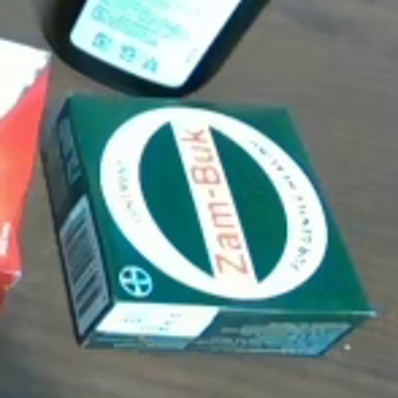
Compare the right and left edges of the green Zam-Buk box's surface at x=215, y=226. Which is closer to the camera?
Left
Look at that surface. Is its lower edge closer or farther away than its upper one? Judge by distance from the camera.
Closer
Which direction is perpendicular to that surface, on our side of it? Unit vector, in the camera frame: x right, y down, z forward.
(0.40, -0.52, -0.76)
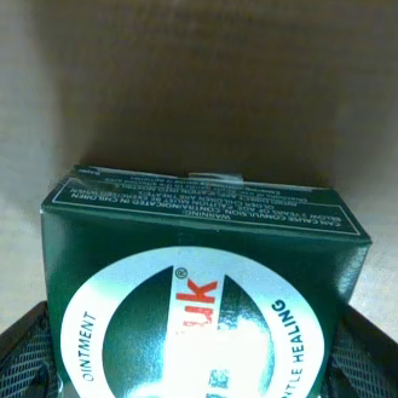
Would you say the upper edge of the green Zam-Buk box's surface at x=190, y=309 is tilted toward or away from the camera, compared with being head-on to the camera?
Toward
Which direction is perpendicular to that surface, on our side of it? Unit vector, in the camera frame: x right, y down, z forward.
(-0.01, 0.38, -0.92)
